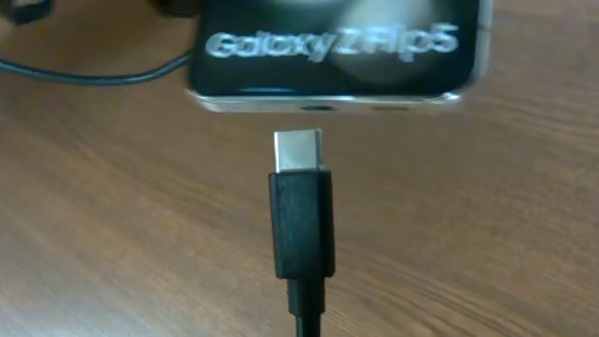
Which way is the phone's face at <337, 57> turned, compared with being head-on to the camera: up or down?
up
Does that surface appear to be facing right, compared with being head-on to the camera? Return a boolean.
false
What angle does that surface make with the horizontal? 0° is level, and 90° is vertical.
14°
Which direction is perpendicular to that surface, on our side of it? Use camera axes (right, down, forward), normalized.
(-0.26, -0.35, -0.90)
